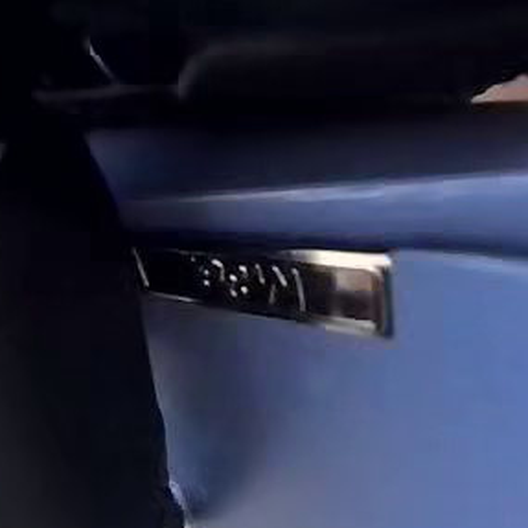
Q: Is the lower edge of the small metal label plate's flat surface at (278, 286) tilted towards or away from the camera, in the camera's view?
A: away
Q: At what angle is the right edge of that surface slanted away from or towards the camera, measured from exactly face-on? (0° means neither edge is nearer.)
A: 27° towards
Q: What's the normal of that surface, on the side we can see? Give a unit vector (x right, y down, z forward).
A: [-0.41, 0.48, -0.78]
